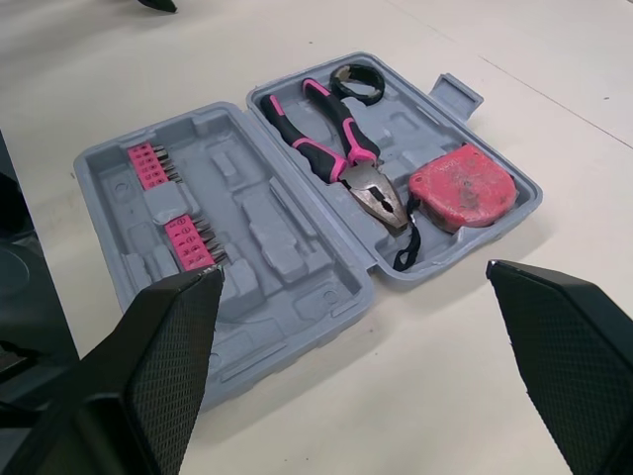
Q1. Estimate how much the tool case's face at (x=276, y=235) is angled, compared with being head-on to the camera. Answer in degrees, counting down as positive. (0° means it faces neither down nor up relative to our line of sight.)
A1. -35

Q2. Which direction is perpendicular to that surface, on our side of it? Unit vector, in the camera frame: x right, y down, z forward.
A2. x=-0.02, y=-0.56, z=-0.83

